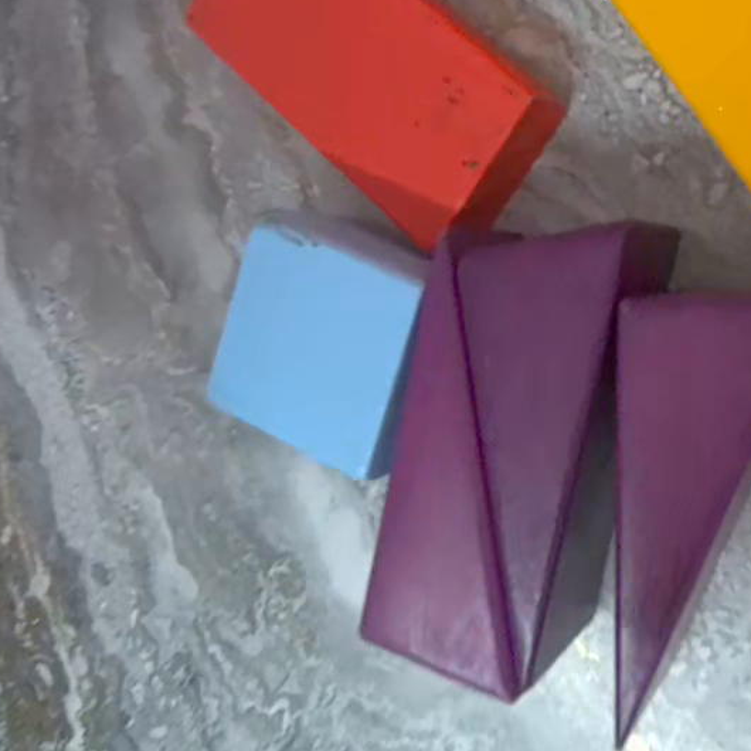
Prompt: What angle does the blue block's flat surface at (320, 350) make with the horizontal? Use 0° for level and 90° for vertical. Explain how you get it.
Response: Normal (right, down, forward): (-0.52, 0.10, -0.85)
Up: (-0.52, 0.10, -0.85)
Result: 0 deg.

